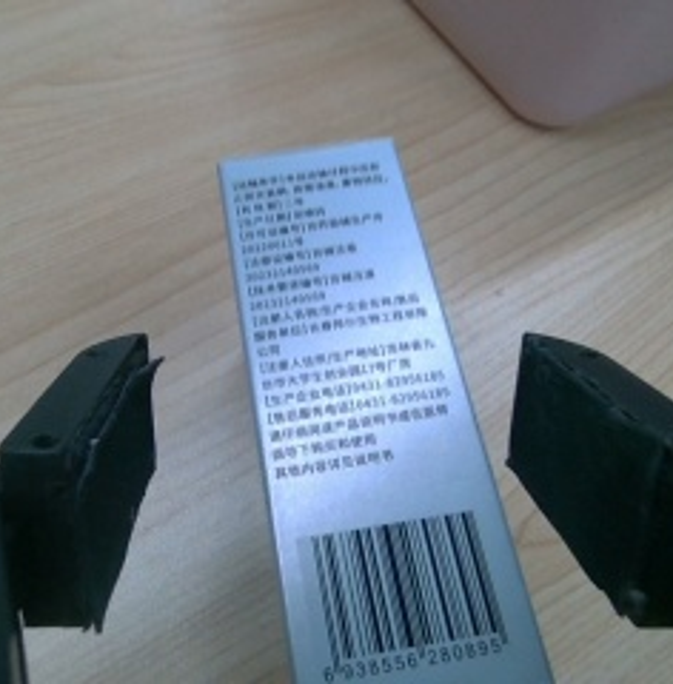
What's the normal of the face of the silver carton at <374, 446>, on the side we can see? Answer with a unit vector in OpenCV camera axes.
x=0.09, y=-0.40, z=-0.91
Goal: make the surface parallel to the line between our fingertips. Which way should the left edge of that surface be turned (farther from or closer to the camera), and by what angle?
Turn it 1° closer to the camera
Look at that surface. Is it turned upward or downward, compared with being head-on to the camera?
Upward
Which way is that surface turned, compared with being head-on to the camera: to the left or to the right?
To the right
